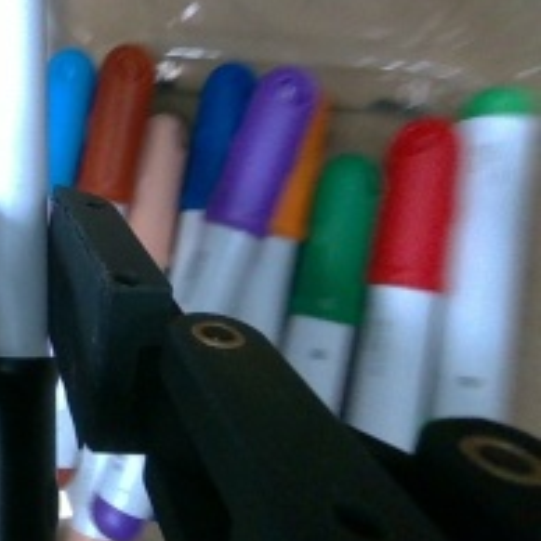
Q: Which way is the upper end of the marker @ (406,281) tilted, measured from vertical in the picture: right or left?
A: Right.
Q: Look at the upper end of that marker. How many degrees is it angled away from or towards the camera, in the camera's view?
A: 7 degrees away from the camera.
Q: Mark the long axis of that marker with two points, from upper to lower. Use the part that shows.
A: (430,118) and (383,443)
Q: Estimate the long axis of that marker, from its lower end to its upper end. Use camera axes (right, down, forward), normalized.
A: x=0.17, y=-0.98, z=0.11
